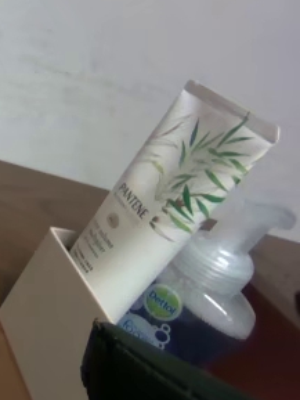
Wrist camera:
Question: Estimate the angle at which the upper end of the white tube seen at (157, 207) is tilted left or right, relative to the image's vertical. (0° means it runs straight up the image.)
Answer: 37° right

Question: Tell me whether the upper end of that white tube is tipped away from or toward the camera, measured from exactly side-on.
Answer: toward the camera

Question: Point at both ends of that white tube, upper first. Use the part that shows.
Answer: (239, 99) and (86, 301)

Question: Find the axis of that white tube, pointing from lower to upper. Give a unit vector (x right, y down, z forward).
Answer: [0.52, -0.82, -0.26]

